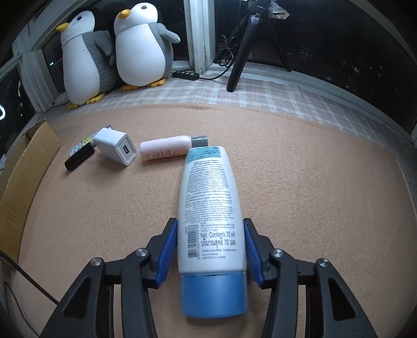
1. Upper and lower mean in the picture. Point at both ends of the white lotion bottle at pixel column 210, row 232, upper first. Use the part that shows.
column 204, row 145 and column 217, row 318
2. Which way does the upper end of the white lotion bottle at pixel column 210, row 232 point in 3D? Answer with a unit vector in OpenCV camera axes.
x=-0.07, y=-0.78, z=0.62
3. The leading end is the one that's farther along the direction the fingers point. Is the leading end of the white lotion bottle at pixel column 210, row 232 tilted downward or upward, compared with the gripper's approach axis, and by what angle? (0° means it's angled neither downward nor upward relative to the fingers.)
41 deg up
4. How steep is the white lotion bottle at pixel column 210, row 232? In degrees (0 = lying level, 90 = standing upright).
1 deg
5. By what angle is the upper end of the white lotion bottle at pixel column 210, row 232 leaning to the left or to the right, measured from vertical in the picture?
4 deg left
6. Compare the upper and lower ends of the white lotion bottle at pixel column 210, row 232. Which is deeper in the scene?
upper
